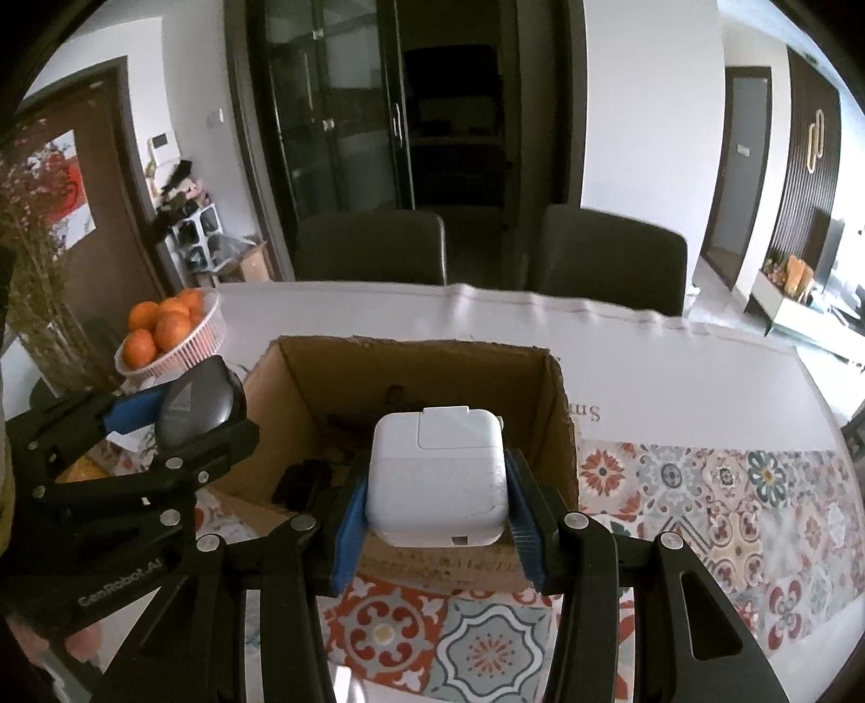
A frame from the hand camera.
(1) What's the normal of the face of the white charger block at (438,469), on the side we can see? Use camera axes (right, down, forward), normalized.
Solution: [-0.09, -0.67, -0.73]
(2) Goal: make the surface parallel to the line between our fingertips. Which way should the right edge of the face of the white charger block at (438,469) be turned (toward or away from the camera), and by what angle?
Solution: Turn it away from the camera by 5°.
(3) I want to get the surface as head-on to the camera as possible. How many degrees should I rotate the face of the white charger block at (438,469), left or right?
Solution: Turn it right by 5°.
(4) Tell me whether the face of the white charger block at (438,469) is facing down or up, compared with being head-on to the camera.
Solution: Up.
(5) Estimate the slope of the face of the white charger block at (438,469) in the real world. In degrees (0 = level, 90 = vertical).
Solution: 6°.
